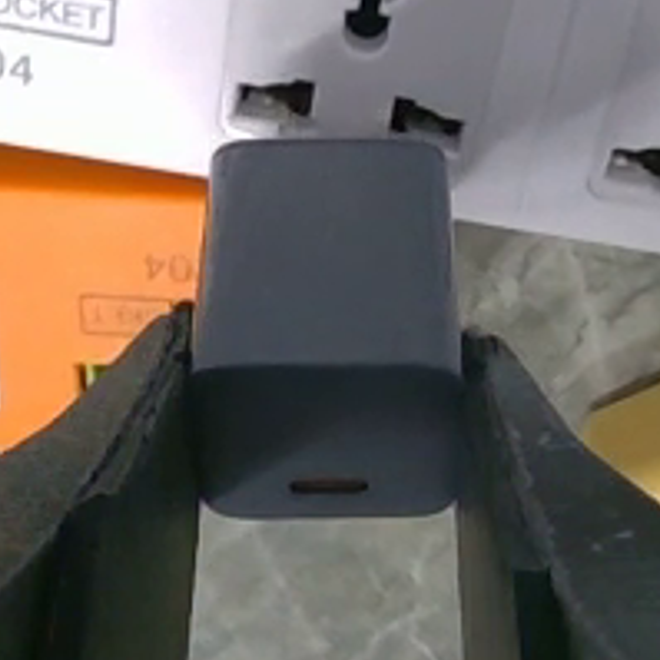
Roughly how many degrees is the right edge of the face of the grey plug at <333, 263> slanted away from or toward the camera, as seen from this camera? 3° away
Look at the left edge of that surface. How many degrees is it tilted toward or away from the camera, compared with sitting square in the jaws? 4° toward
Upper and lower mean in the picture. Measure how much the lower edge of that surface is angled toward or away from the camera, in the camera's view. 41° toward
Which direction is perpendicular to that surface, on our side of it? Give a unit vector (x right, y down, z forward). x=0.03, y=-0.62, z=-0.78
